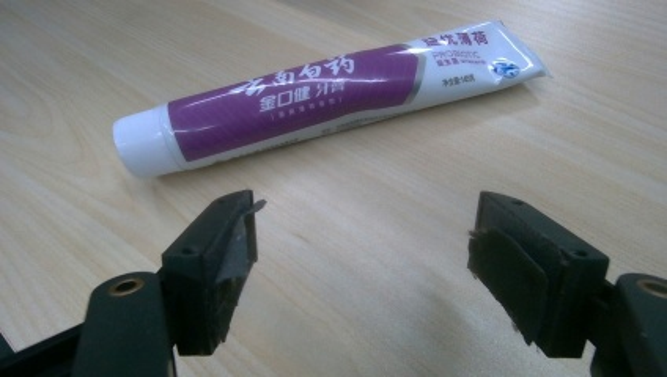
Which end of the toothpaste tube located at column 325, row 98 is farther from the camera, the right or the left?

right

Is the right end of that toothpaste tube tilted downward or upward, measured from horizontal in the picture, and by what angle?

15° up

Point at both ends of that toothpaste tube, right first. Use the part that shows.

column 542, row 39 and column 120, row 155

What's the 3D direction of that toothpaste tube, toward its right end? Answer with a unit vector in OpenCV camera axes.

x=0.94, y=-0.30, z=0.17

